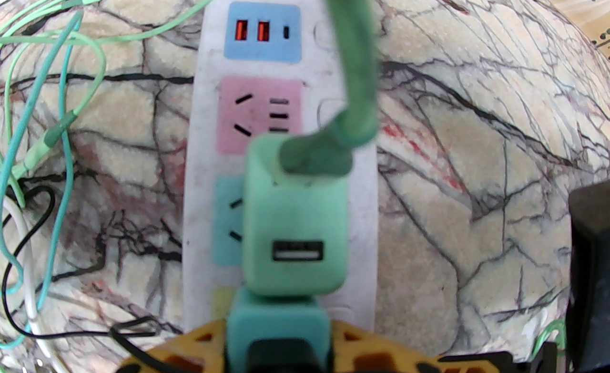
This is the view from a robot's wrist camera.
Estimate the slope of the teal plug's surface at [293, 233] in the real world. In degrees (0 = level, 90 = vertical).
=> 3°
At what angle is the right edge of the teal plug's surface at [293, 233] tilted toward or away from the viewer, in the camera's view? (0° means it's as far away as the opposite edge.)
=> 7° away from the viewer
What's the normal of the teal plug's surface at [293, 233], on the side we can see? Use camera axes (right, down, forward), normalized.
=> (0.16, -0.10, -0.98)
